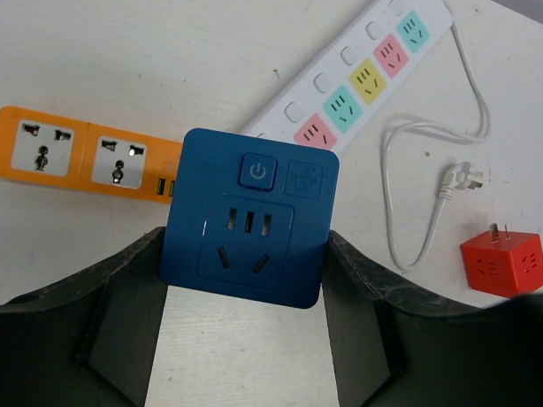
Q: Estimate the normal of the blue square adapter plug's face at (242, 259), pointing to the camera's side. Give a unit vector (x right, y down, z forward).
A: [0.04, -0.09, -0.99]
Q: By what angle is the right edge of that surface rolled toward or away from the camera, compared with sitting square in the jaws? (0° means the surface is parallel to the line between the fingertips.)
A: 1° away
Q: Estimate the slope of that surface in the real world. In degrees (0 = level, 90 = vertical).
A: 22°
